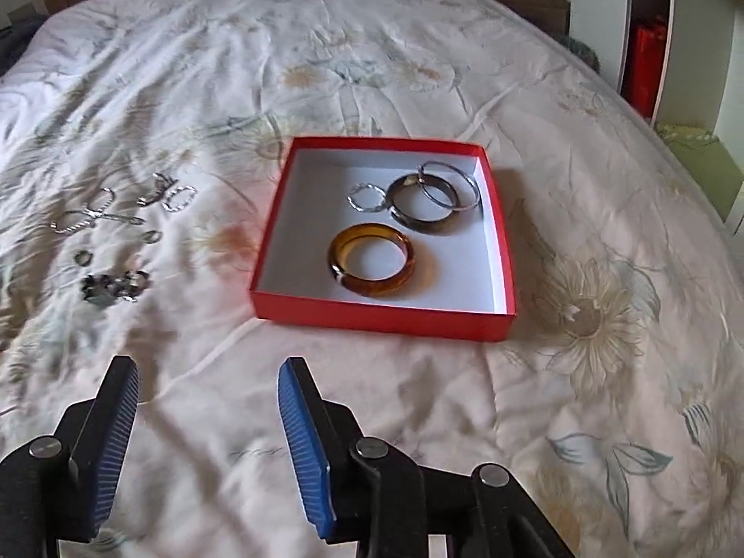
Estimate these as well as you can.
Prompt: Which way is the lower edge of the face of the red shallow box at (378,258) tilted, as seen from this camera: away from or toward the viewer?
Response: Toward.

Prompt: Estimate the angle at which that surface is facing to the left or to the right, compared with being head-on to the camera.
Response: Right by 3°.

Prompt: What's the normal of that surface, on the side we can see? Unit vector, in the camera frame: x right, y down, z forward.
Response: (0.04, -0.59, -0.80)

